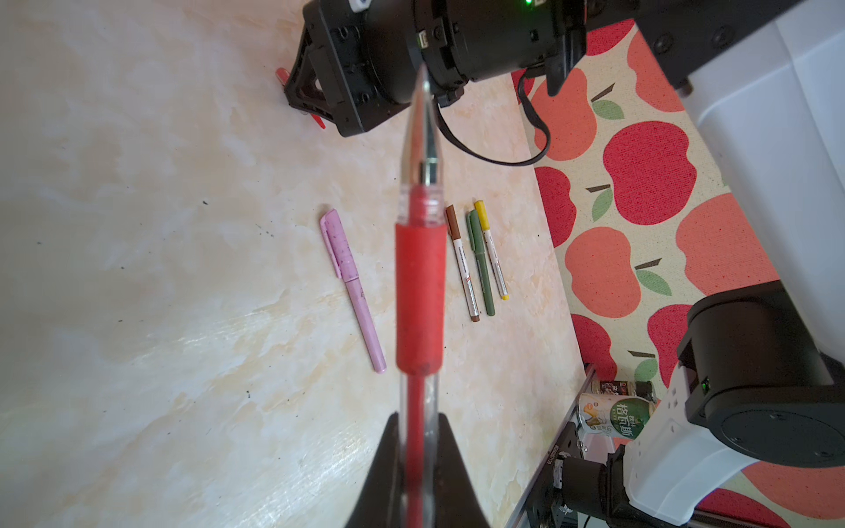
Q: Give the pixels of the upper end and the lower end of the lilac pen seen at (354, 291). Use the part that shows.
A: (326, 211) and (383, 371)
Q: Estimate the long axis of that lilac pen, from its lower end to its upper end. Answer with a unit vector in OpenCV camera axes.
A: [-0.33, -0.94, -0.10]
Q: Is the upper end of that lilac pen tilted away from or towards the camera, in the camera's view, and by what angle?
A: towards by 7°
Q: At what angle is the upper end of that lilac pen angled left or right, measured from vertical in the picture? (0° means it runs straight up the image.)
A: left by 19°
